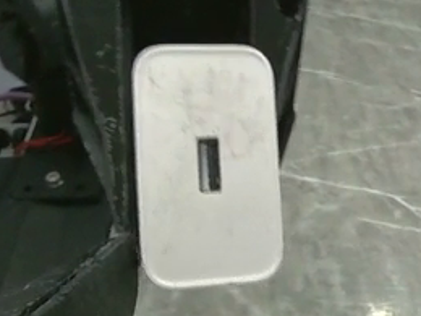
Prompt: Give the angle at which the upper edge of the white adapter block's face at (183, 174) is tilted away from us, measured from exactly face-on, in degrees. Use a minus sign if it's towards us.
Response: 4

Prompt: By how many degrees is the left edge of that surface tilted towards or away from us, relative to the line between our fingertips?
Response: 13 degrees towards

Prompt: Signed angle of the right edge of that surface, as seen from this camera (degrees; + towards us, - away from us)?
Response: 0

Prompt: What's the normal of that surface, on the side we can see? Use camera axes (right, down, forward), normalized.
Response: (0.05, -0.10, -0.99)

